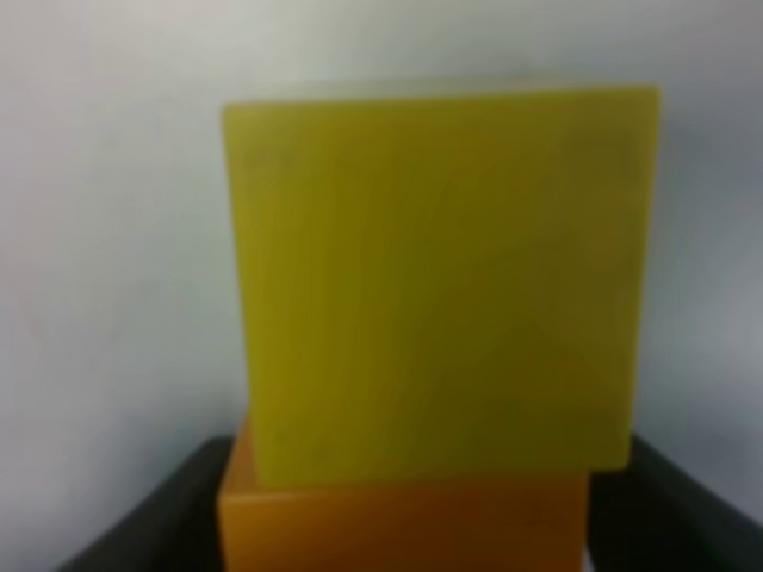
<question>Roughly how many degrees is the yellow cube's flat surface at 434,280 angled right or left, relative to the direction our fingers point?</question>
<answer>1° right.</answer>
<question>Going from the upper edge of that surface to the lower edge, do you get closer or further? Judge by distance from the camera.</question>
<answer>Further.</answer>
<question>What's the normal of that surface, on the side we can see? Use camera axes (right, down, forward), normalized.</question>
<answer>[0.05, 0.36, -0.93]</answer>
